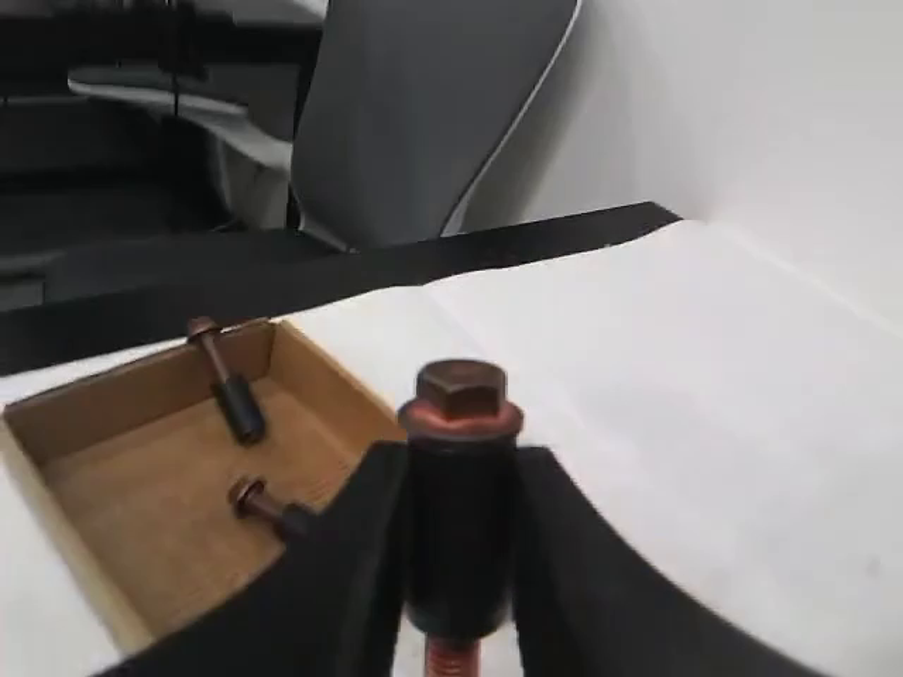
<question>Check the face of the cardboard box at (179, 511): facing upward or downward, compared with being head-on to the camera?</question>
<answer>upward</answer>
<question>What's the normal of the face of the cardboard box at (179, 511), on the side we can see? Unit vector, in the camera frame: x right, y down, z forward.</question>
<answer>(0.18, -0.81, -0.56)</answer>
